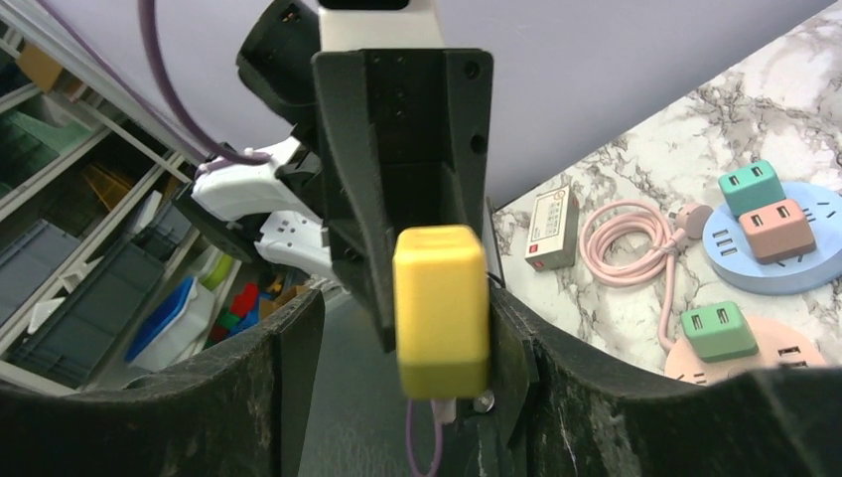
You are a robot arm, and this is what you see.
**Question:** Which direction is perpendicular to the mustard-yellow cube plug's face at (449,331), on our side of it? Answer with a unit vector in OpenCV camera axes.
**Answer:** x=-0.13, y=0.16, z=-0.98

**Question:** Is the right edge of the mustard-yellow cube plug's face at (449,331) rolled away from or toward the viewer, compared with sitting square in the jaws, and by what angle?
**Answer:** 8° toward

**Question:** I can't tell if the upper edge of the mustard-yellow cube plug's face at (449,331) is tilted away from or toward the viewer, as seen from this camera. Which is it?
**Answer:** toward

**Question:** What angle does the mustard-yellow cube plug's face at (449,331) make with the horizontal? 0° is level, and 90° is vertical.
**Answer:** 63°

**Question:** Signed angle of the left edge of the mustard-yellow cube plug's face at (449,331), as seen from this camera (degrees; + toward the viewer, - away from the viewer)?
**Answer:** -4

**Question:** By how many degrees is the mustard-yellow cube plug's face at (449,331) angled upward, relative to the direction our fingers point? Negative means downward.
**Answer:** 41

